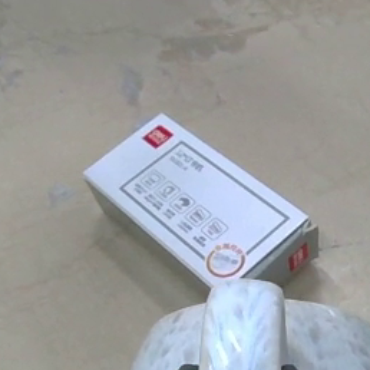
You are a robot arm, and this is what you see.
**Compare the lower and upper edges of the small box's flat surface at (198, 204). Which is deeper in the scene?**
The upper edge.

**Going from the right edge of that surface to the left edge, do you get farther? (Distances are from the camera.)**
Yep.

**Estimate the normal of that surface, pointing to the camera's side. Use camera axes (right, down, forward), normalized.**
[-0.24, -0.65, -0.72]

